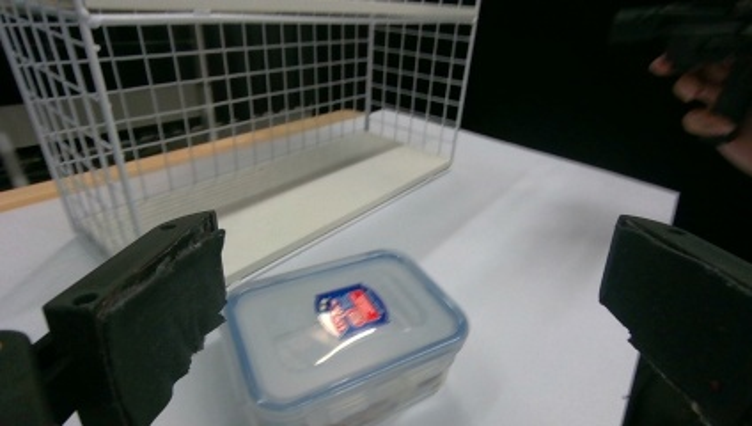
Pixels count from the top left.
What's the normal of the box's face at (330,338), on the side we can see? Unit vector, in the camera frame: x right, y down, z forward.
x=0.06, y=-0.85, z=-0.52
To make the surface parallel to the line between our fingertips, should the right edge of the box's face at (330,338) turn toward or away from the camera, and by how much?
Turn it toward the camera by 3°.
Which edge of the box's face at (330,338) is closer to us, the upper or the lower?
The lower edge.
